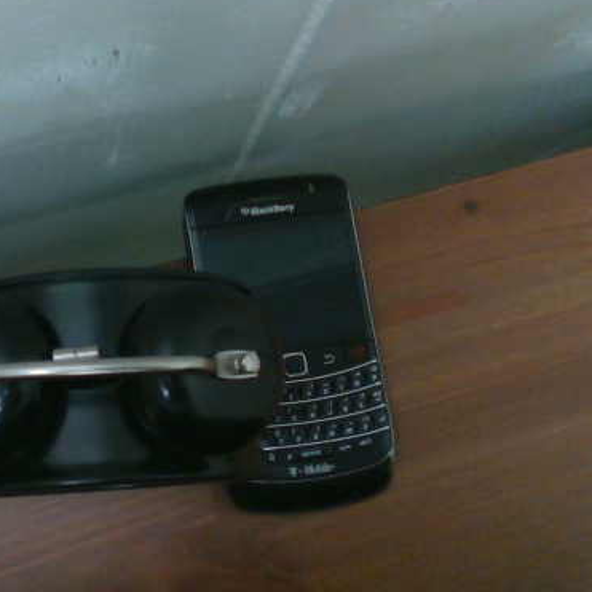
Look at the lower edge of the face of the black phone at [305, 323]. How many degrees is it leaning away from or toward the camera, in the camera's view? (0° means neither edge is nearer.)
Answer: toward the camera by 6 degrees
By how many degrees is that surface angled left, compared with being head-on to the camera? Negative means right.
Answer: -10
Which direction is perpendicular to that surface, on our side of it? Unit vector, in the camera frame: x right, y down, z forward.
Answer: (0.17, -0.12, -0.98)
